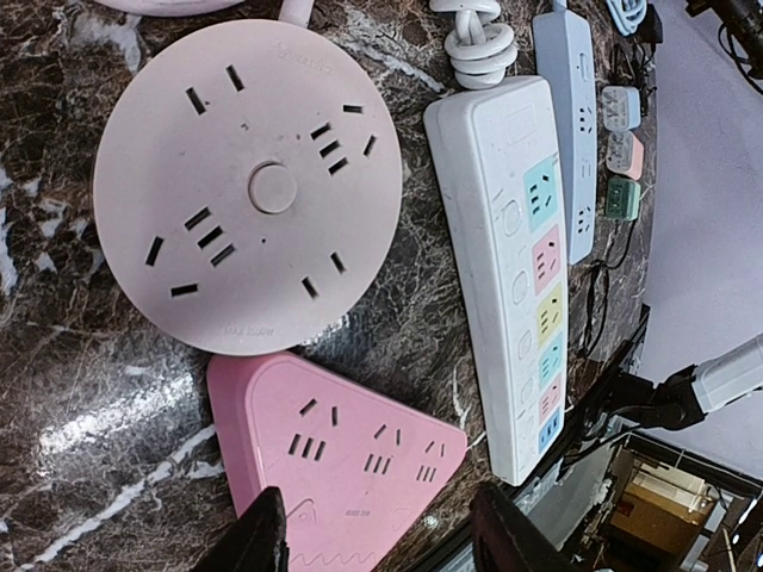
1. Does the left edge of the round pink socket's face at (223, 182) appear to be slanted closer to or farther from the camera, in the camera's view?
closer to the camera
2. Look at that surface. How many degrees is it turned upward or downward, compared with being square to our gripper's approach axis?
5° upward
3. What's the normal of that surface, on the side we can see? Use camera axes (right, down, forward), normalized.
[0.65, 0.24, -0.72]
